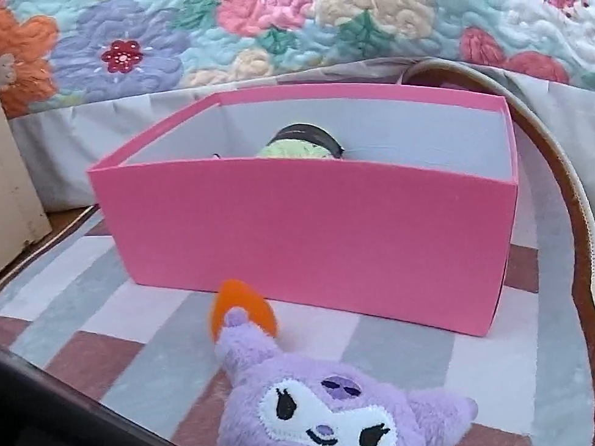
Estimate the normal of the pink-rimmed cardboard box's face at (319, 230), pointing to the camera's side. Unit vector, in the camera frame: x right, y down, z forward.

[-0.35, 0.50, -0.79]

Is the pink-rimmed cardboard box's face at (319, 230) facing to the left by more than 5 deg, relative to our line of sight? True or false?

true

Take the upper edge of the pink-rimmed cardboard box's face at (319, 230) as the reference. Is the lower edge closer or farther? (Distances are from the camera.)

farther

